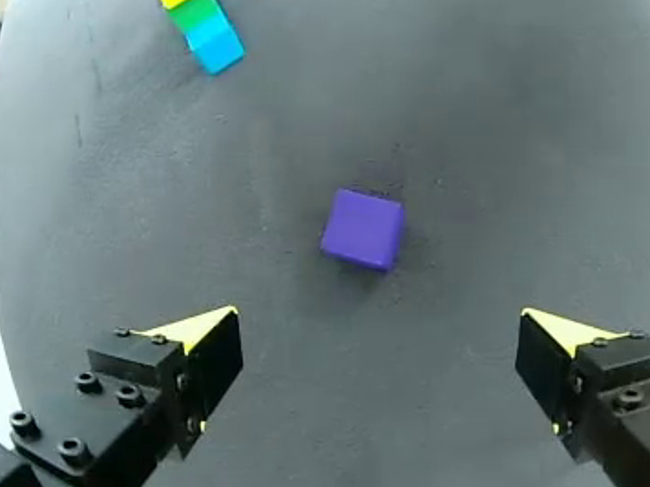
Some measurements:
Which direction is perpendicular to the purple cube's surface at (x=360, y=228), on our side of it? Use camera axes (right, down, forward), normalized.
[-0.23, -0.17, -0.96]

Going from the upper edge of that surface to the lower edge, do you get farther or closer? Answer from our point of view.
closer

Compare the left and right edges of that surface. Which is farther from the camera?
left

